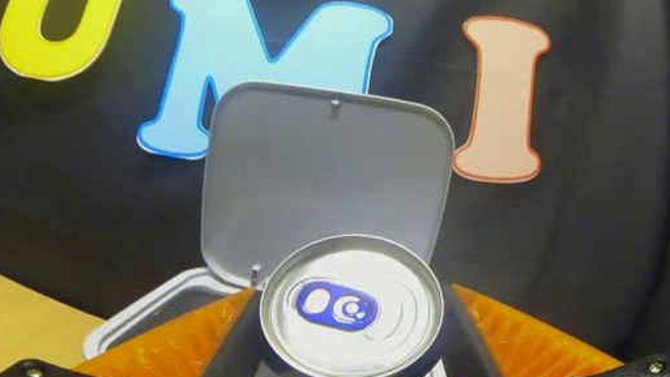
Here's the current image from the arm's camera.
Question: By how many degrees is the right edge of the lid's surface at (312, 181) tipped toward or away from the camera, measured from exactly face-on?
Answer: toward the camera by 4°

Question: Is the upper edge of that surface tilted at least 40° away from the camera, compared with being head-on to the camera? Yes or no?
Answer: no

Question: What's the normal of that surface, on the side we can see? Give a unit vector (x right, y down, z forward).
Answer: (-0.02, 0.29, -0.96)

